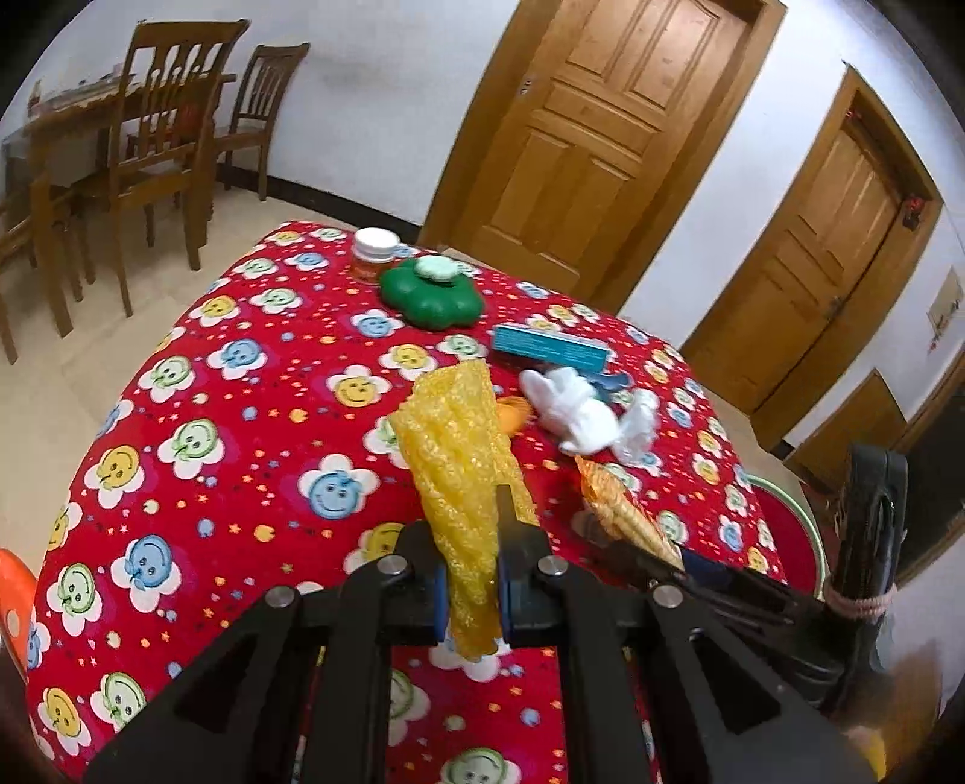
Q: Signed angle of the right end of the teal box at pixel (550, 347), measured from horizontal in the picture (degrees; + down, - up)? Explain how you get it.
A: Ends: right (606, 361); left (492, 334)
Result: 13
